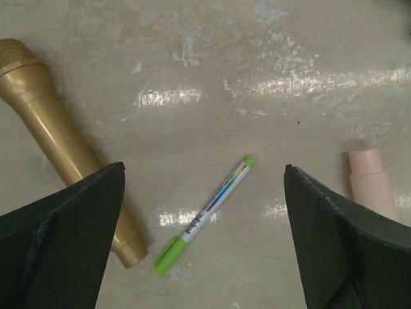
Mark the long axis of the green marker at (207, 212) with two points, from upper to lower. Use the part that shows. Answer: (253, 157) and (156, 272)
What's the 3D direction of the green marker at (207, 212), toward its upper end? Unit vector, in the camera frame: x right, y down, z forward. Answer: [0.63, -0.76, -0.17]
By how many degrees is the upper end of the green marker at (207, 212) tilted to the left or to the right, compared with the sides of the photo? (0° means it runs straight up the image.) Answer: 40 deg to the right
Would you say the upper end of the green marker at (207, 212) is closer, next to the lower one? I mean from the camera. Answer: yes
